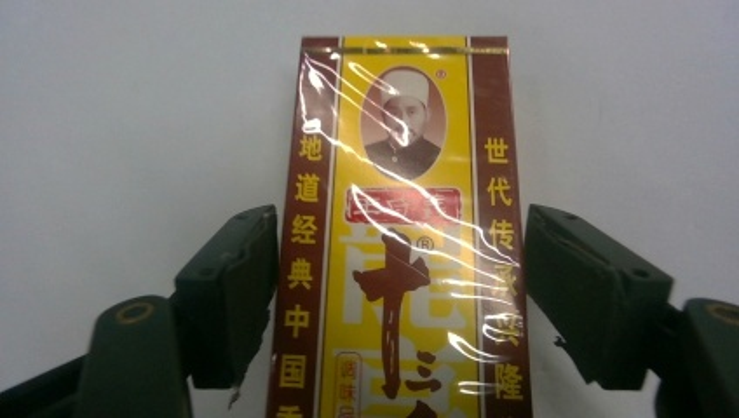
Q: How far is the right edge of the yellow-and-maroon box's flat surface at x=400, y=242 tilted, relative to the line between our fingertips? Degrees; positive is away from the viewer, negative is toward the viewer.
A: -3
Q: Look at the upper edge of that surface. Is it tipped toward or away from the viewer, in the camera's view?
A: away
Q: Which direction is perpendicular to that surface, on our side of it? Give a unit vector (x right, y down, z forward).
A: x=-0.05, y=-0.24, z=-0.97
